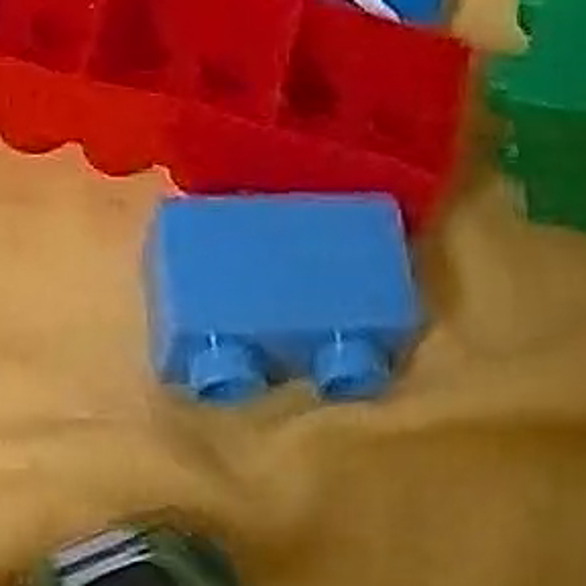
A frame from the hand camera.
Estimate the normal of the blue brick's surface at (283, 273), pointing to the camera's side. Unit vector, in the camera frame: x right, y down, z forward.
(0.18, -0.42, -0.89)
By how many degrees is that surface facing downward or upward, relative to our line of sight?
Up by 26°
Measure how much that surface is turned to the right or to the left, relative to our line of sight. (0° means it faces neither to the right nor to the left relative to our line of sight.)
Right by 11°
